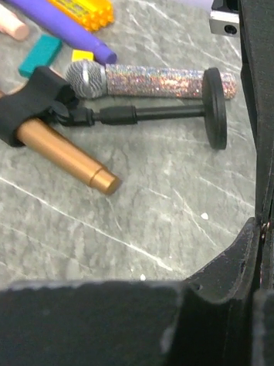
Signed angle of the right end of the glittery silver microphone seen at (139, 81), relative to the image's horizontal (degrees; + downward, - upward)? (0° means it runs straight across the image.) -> 2
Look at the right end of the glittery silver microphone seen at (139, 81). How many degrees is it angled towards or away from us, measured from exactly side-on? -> Away by 7 deg.
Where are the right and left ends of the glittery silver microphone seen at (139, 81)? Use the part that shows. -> (203, 84) and (66, 79)
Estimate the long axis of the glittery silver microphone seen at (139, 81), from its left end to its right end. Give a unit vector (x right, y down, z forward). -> [0.99, -0.10, 0.09]
